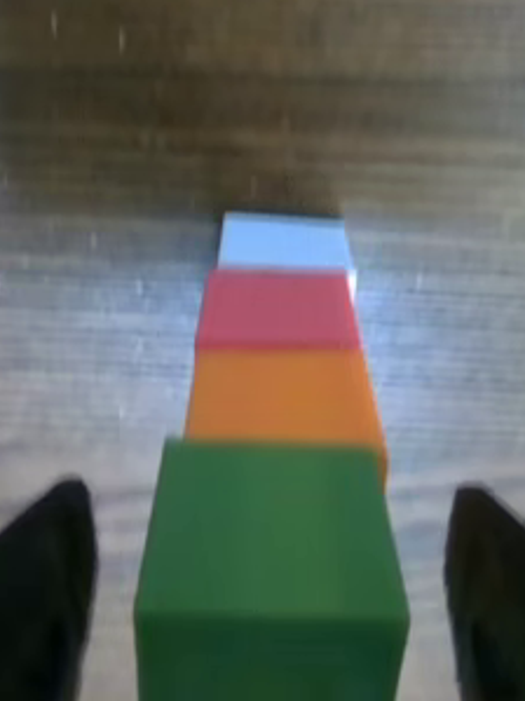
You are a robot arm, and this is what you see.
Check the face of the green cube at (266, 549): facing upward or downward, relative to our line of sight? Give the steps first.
Normal (right, down, forward): [0.03, -0.86, -0.51]
Result: up
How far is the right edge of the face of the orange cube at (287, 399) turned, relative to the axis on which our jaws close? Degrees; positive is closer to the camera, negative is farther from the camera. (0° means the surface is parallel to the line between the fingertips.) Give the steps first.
Normal (right, down, forward): [0.04, -0.87, -0.50]
Line between the fingertips: [1.00, 0.03, -0.01]
Result: -1
